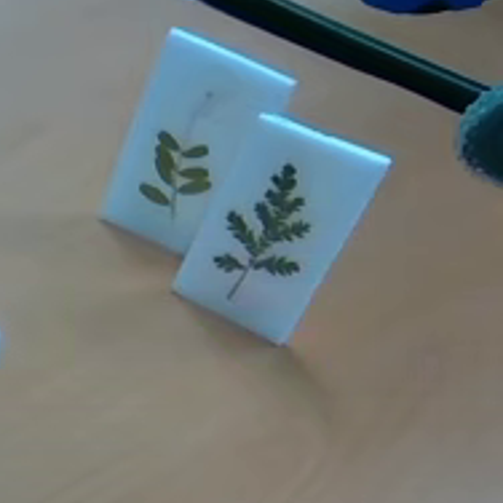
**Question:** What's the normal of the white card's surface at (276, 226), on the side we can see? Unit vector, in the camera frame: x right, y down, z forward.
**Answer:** (-0.35, 0.34, -0.88)

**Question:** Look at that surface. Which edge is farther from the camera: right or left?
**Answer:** left

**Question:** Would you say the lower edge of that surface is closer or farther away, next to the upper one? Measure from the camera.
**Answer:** farther away

